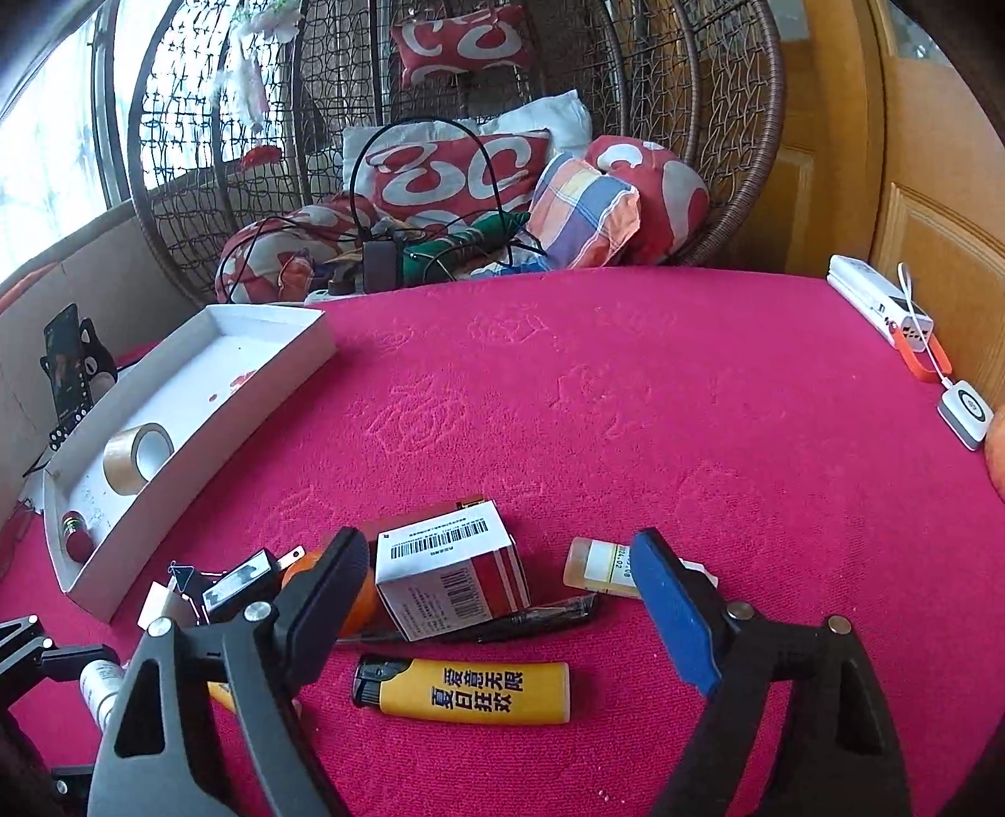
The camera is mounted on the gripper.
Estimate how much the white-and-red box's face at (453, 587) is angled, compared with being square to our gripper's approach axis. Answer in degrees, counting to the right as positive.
12

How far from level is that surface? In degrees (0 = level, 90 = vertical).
65°.

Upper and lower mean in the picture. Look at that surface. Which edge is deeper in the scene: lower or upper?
Lower.

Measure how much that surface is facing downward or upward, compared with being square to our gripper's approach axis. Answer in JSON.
{"direction": "down", "degrees": 2}

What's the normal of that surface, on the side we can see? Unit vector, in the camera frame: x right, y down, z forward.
x=0.22, y=0.24, z=-0.95

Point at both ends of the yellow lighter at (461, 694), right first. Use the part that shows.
(569, 693) and (353, 680)

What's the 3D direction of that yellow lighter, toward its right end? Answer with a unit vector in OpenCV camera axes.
x=0.99, y=-0.07, z=-0.10

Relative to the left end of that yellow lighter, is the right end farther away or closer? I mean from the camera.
Closer.

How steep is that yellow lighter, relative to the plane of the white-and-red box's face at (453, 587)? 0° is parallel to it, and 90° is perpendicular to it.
17°.

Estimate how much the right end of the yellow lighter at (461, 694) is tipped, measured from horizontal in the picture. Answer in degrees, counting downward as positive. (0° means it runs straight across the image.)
3

